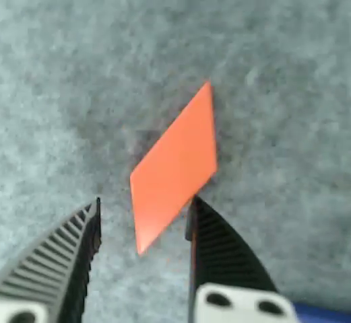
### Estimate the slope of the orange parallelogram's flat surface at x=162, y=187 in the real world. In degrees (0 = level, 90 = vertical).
34°

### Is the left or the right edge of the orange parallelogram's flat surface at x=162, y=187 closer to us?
Right

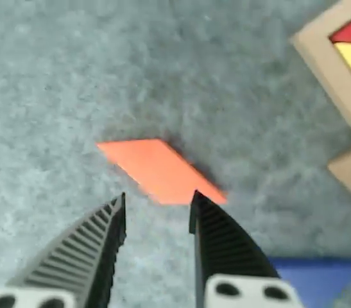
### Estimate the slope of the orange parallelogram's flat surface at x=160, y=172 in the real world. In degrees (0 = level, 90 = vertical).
4°

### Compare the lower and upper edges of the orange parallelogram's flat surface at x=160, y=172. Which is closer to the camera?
Upper

